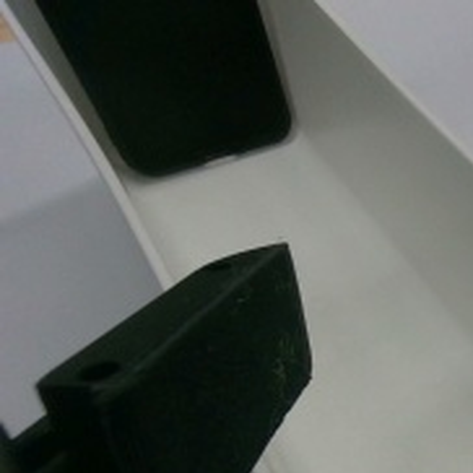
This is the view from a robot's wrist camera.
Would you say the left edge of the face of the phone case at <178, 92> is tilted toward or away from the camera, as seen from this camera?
toward
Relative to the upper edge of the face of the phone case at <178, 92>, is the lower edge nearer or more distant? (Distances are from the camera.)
more distant
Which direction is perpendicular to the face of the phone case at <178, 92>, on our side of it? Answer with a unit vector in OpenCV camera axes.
[0.29, 0.48, -0.83]
